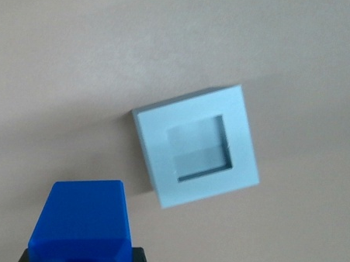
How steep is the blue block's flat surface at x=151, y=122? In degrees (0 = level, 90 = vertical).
1°

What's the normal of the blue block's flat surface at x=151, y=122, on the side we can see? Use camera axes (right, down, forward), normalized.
[0.20, 0.14, -0.97]

